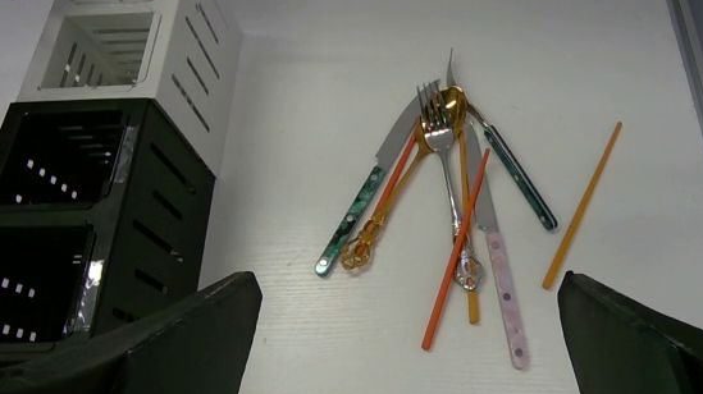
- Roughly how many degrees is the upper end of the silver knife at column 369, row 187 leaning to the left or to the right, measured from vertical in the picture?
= to the right by 29 degrees
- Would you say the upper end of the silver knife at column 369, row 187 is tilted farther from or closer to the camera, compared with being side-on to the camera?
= farther from the camera
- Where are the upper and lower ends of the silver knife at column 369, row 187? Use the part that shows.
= column 419, row 99 and column 319, row 276
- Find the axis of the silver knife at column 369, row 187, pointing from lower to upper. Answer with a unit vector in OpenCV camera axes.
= x=0.46, y=-0.81, z=0.36
